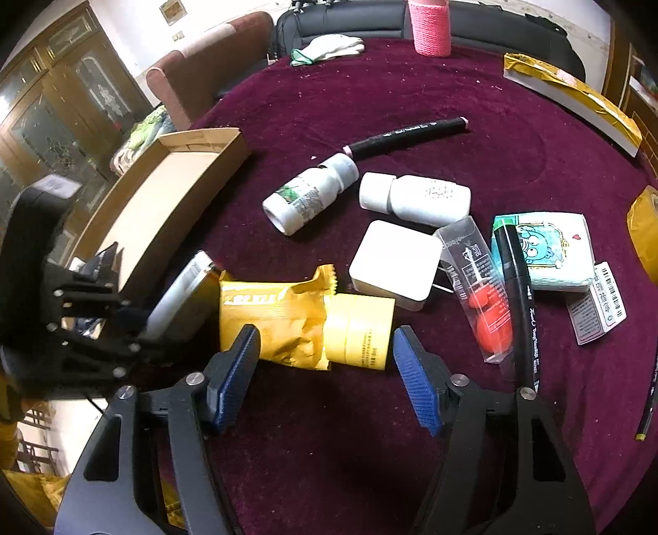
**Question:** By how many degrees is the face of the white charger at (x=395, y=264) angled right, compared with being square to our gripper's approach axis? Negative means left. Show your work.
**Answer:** Normal (right, down, forward): x=-0.22, y=-0.43, z=-0.88
Fingers: x=-0.01, y=-0.25, z=0.97
Result: -17

